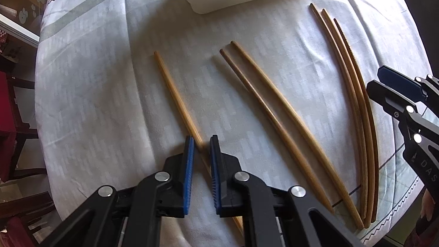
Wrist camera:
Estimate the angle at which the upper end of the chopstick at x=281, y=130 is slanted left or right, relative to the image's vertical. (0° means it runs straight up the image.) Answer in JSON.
{"direction": "left", "degrees": 34}

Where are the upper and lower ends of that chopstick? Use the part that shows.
x=220, y=49 and x=331, y=214

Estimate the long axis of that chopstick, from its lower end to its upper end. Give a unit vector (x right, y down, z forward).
(-0.59, -0.81, -0.01)

